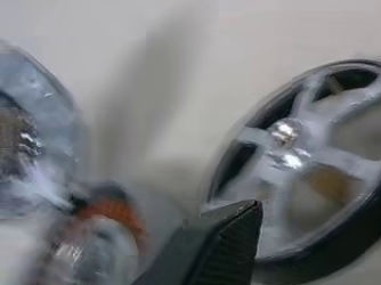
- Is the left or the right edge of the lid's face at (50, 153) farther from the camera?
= Left
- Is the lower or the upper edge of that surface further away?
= Lower
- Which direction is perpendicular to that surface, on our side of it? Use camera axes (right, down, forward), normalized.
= [-0.20, 0.20, -0.96]
